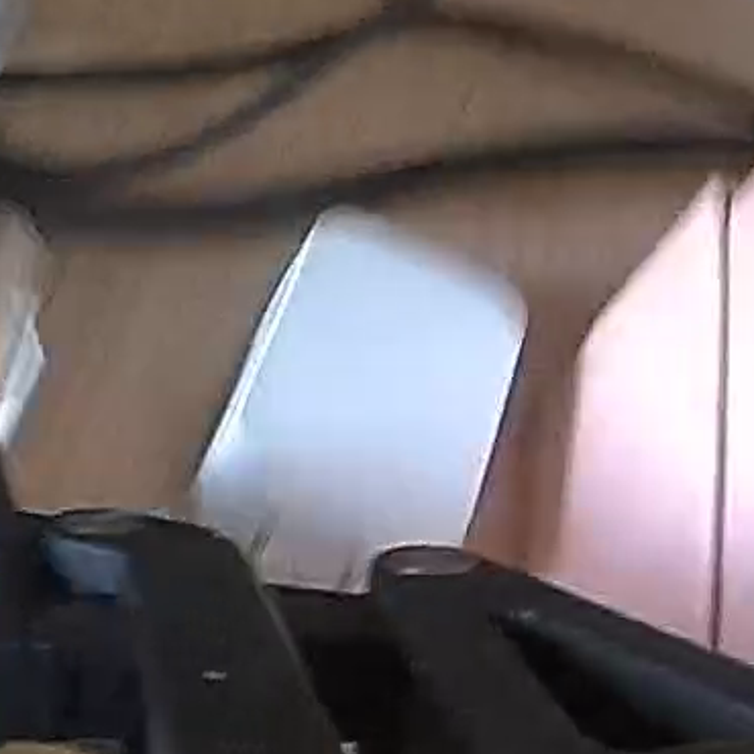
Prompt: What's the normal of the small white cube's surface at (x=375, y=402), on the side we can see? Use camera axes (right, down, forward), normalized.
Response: [0.35, -0.45, -0.82]

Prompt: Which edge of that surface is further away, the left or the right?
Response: The right edge.

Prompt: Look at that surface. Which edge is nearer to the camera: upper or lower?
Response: The lower edge.

